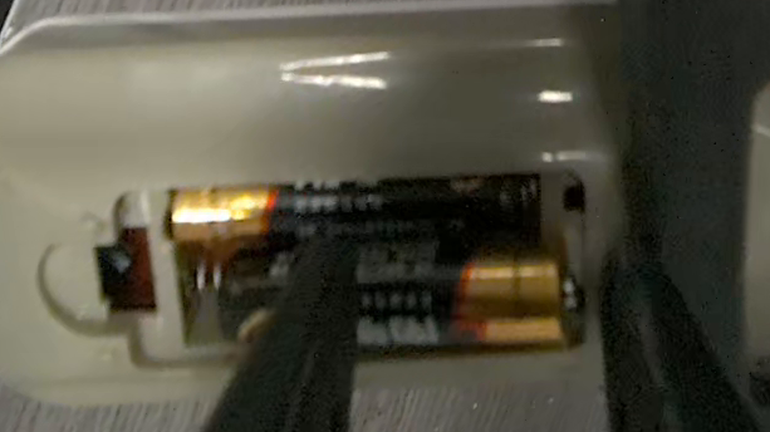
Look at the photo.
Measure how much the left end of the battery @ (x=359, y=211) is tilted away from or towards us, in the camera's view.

5° away

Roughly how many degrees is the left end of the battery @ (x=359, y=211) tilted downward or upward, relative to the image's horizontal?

1° down

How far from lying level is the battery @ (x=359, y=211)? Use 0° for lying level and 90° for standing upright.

17°

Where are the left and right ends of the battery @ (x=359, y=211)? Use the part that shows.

(x=167, y=215) and (x=540, y=207)

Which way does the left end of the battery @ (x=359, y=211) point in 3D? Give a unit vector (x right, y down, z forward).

x=-1.00, y=-0.01, z=0.06

